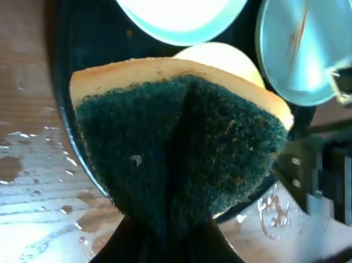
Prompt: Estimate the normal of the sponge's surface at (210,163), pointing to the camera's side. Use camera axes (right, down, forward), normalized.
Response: x=0.10, y=0.13, z=-0.99

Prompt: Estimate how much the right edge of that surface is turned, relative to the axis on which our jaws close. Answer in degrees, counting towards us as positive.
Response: -4

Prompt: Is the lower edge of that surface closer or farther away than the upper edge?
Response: Farther away

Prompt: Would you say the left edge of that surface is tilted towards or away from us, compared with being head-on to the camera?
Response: Towards us

